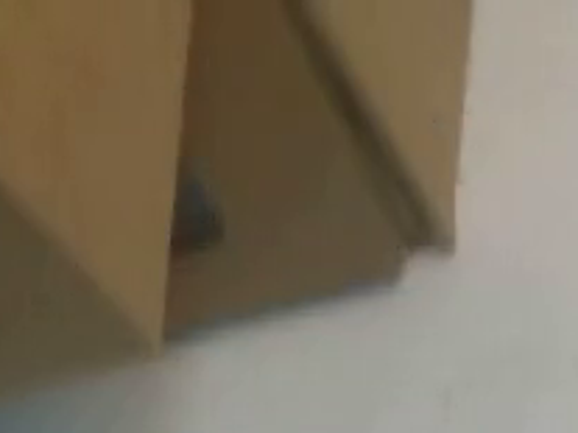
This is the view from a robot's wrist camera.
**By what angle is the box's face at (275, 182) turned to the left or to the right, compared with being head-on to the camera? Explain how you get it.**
Normal (right, down, forward): [-0.07, 0.70, -0.71]
Result: to the left by 6 degrees

